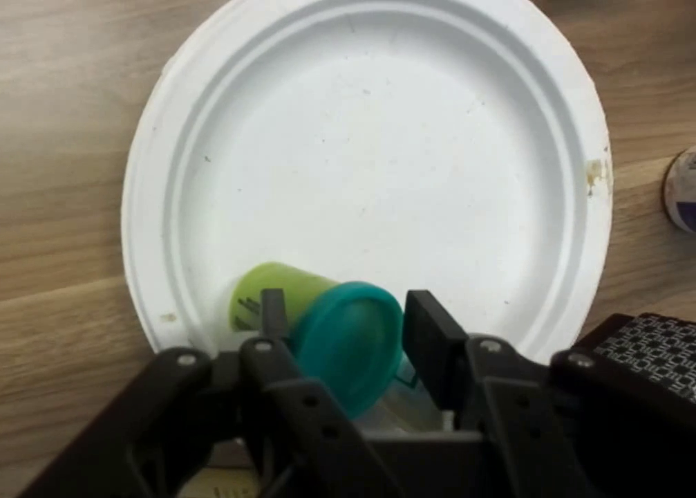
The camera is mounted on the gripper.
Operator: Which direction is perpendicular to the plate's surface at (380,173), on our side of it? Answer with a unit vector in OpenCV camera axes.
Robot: [0.35, 0.11, -0.93]
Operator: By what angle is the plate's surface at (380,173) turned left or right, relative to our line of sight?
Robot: 24° right
